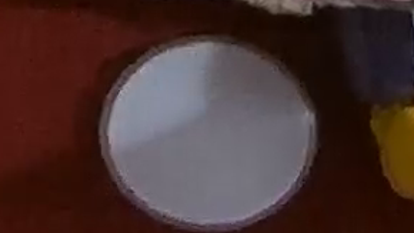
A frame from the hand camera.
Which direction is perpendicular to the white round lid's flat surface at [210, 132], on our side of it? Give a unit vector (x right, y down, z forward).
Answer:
[0.02, -0.01, -1.00]
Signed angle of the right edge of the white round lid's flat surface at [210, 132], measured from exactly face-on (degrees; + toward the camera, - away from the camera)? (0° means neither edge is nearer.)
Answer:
-1
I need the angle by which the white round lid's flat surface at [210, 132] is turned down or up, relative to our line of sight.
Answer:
1 degree down
